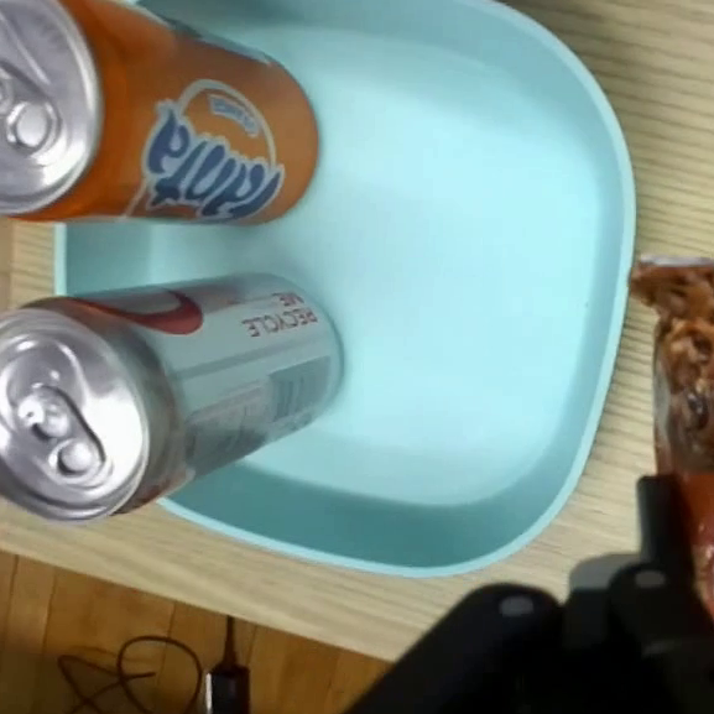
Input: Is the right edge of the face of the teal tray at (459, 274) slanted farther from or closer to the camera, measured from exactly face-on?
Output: Closer.
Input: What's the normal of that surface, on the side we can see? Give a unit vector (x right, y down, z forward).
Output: (-0.38, 0.17, -0.91)
